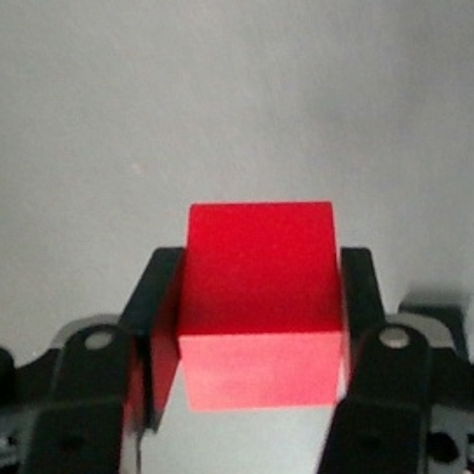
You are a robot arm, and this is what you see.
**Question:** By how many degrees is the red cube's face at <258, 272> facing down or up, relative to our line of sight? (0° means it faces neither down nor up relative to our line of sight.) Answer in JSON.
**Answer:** {"direction": "up", "degrees": 30}

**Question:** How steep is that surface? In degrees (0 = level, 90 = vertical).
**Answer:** 83 degrees

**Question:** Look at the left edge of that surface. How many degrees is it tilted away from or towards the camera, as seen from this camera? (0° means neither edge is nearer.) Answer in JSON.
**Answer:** {"direction": "away", "degrees": 2}

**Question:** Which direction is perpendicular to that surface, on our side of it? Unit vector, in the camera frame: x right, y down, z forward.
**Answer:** [-0.05, -0.54, -0.84]

